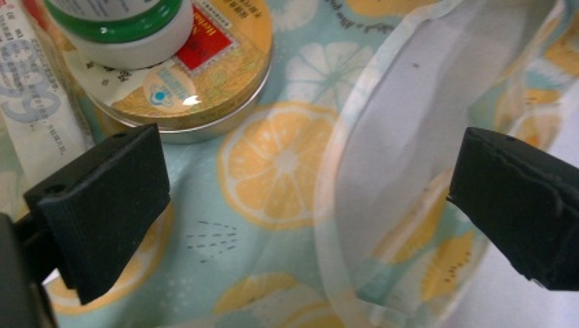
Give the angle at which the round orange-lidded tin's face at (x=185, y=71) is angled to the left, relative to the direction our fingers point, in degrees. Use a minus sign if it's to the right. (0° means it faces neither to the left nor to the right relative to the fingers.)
-7
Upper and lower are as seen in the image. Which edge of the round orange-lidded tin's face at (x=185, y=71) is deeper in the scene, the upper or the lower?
Upper.
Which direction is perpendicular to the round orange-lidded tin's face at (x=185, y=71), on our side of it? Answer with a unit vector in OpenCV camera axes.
(0.10, -0.29, -0.95)
